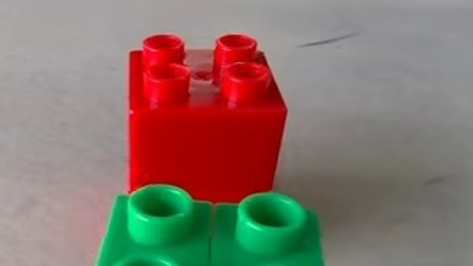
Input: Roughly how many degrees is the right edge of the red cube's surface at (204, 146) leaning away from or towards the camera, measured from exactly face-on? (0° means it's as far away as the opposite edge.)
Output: 2 degrees away.
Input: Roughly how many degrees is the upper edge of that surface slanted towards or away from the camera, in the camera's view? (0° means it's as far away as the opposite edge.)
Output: 24 degrees towards.
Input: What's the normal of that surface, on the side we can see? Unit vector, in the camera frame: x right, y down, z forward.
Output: x=0.08, y=0.38, z=-0.92
